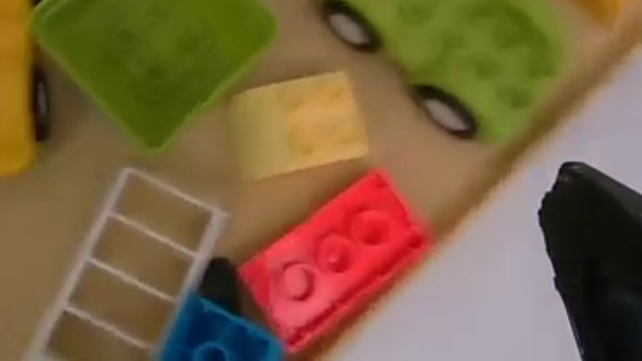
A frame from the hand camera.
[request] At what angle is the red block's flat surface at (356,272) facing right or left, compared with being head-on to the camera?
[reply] Right by 15°
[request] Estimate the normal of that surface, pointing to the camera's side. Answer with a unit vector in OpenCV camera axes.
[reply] [0.21, -0.01, -0.98]
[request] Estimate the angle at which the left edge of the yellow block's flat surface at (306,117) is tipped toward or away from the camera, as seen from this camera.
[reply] Toward by 13°
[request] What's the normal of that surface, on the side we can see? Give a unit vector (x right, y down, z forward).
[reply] [0.23, -0.06, -0.97]
